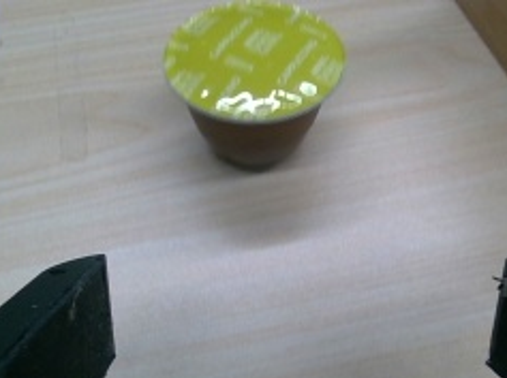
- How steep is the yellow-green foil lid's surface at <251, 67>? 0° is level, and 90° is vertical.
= 4°
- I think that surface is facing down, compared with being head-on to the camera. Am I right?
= no
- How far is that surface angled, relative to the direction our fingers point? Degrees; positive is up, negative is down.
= 43
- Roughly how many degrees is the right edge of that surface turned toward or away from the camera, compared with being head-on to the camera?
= toward by 3°
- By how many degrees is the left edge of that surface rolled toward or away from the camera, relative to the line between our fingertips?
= away by 1°
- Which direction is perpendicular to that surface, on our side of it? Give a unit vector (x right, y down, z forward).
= (-0.03, -0.55, -0.83)
